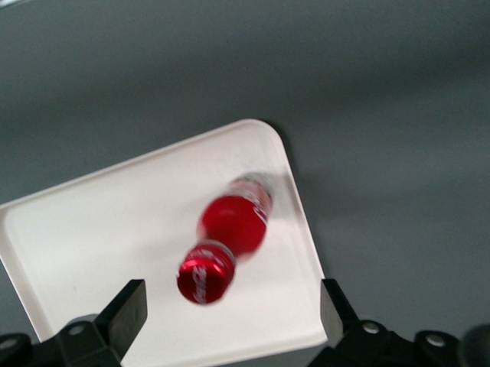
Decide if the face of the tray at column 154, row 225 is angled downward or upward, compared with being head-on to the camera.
Downward
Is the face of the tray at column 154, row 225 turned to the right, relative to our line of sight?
No
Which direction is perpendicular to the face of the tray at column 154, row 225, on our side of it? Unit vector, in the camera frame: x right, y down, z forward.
x=-0.12, y=0.18, z=-0.98
